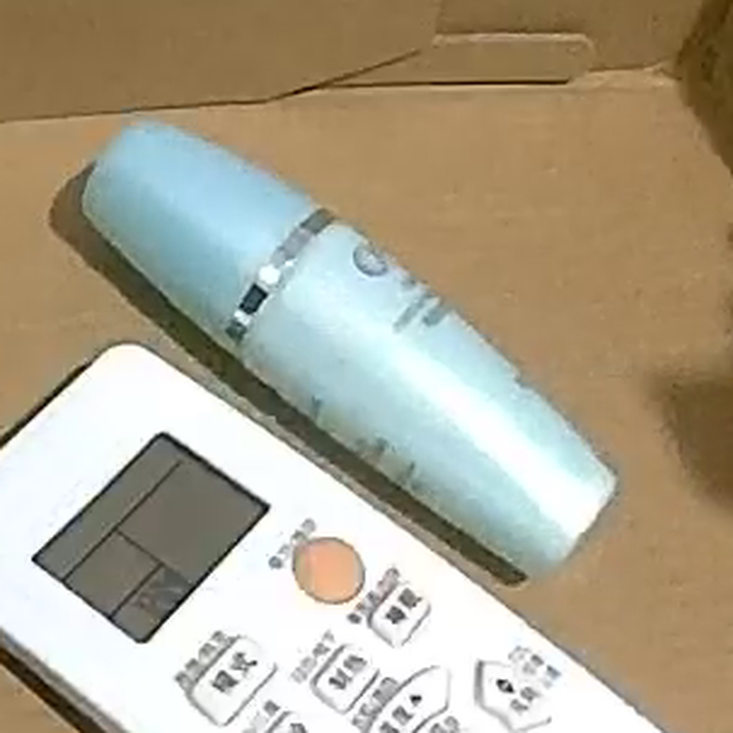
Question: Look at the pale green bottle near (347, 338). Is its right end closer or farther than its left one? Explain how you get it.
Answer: Ends: right (577, 547); left (104, 144)
Axis, left to right (right, down, forward): x=0.76, y=0.63, z=-0.17
Result: closer

